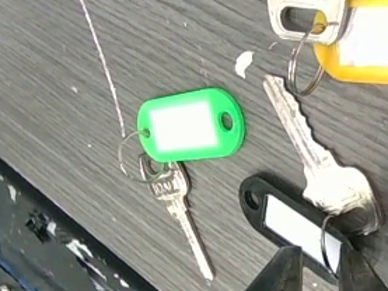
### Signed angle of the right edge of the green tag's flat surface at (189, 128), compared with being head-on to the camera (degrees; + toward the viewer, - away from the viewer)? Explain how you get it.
Normal (right, down, forward): x=-0.69, y=0.26, z=-0.68
Result: 46

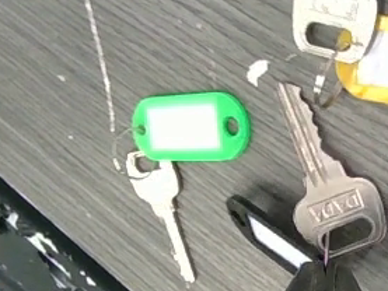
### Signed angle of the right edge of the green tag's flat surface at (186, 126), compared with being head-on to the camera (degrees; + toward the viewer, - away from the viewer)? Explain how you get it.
Normal (right, down, forward): x=-0.63, y=0.19, z=-0.75
Result: 41

